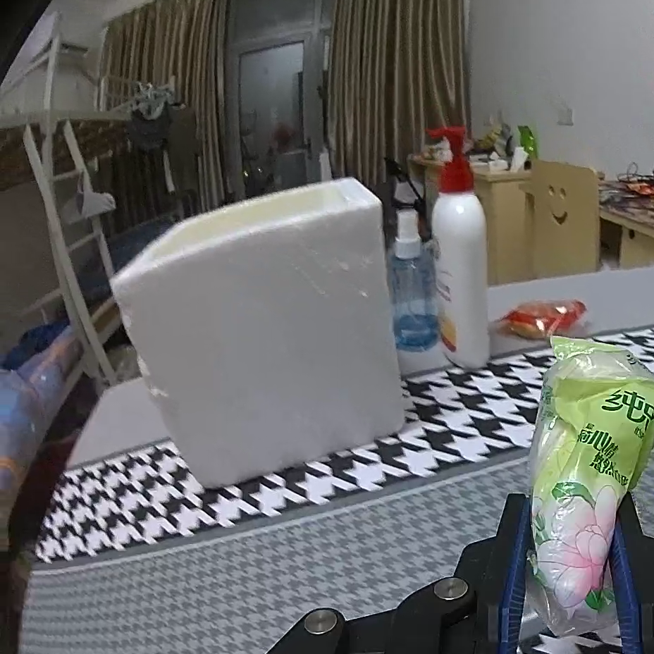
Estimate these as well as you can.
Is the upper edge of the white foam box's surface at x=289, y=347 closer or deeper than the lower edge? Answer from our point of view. closer
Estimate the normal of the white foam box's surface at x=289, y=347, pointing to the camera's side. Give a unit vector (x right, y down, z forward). x=0.08, y=0.40, z=-0.91
